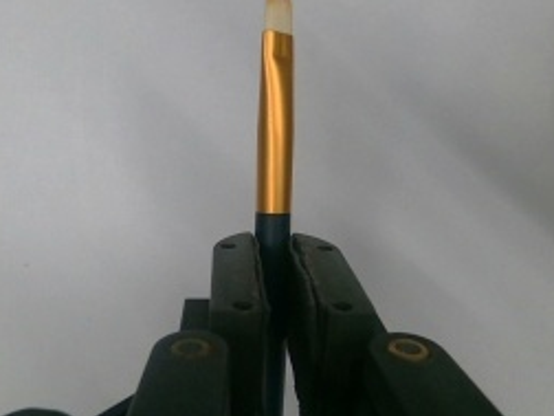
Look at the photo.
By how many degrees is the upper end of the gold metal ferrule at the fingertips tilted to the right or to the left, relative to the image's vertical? right by 1°
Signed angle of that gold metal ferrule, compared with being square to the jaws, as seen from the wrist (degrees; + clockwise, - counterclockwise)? 0
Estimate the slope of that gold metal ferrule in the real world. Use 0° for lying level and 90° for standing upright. 7°
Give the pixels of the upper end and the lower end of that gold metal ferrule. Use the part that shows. (x=276, y=31) and (x=274, y=212)
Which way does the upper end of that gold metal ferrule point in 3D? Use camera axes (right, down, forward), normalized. [0.01, -1.00, -0.01]
